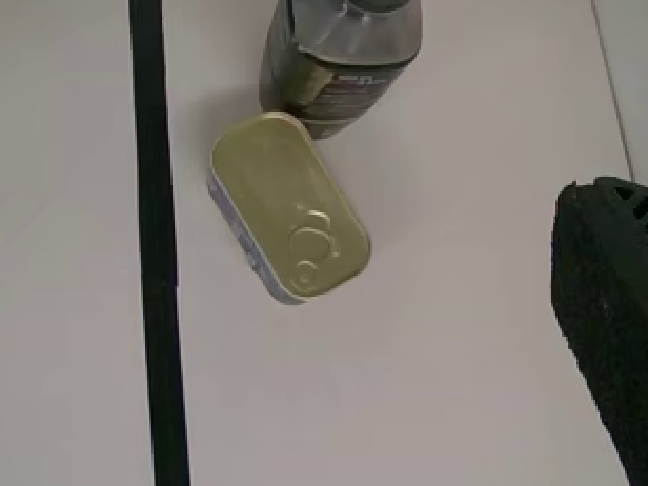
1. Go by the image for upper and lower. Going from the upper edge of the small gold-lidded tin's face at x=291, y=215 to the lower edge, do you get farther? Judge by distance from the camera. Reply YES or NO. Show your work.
Normal (right, down, forward): [0.19, -0.18, -0.96]
Result: NO
